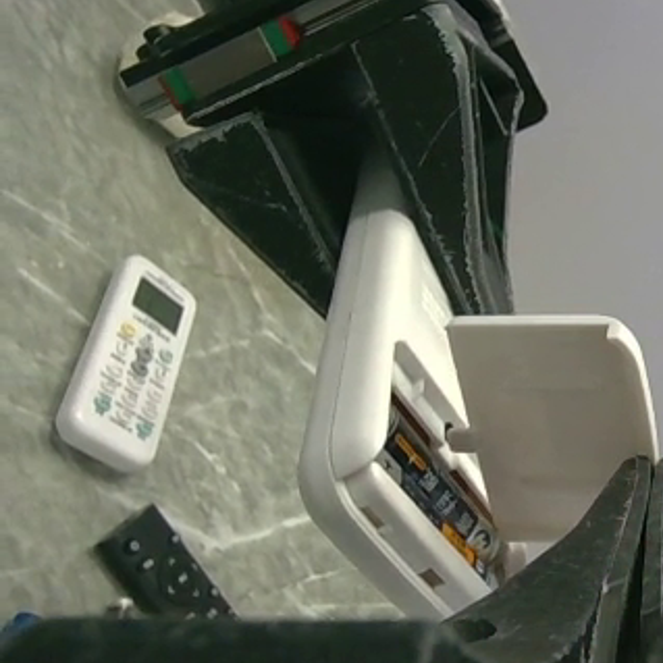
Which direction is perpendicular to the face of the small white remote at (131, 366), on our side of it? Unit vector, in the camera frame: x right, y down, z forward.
[0.76, -0.41, -0.51]

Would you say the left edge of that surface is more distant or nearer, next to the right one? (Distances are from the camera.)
nearer

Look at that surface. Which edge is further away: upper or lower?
upper

